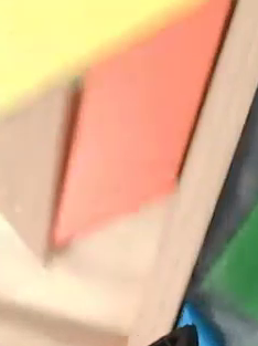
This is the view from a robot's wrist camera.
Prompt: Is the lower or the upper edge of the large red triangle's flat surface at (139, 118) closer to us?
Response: the upper edge

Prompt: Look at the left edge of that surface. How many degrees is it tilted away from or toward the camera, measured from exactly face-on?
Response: 9 degrees away from the camera

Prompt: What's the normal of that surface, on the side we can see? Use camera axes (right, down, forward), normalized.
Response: x=-0.18, y=0.25, z=-0.95

